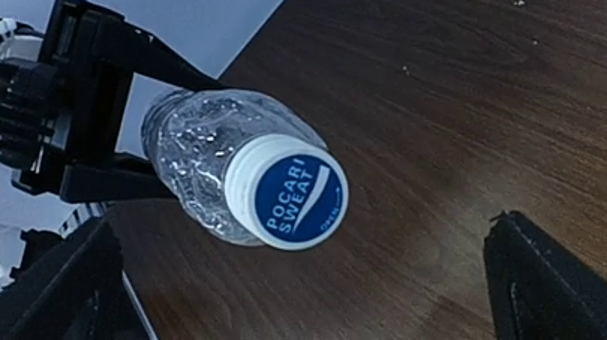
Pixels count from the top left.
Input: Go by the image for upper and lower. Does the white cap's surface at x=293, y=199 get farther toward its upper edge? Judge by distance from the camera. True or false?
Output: false
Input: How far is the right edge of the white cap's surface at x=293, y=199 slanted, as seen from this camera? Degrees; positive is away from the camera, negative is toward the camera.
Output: 17
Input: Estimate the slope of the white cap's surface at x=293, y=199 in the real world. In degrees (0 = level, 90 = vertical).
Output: 66°
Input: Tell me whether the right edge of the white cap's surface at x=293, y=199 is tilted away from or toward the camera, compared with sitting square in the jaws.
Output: away from the camera
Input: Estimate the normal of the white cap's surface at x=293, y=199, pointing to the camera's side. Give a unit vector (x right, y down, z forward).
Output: (0.30, 0.21, -0.93)
